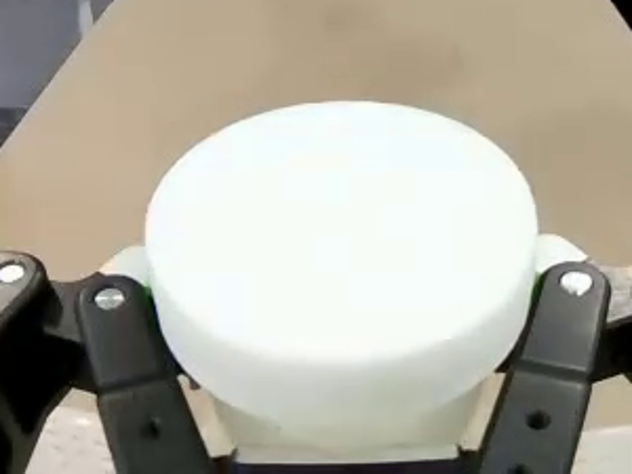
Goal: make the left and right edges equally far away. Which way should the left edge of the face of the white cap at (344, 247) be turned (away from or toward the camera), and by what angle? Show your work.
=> Normal (right, down, forward): [-0.06, -0.68, -0.73]
Result: turn it toward the camera by 3 deg
